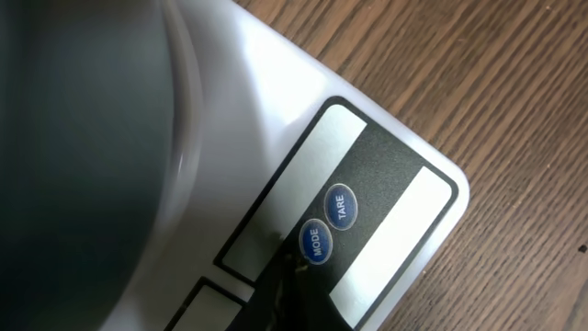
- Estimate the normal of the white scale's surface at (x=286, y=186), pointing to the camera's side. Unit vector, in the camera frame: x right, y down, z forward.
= x=0.04, y=0.07, z=-1.00
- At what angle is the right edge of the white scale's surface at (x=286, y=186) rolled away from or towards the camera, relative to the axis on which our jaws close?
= Away by 2°.
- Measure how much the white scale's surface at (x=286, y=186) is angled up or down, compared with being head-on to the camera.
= Down by 8°.
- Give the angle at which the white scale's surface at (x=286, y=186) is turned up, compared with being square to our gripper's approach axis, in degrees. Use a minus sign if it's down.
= 22
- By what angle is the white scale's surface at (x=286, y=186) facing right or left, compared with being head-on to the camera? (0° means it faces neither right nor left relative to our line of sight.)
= Right by 1°.
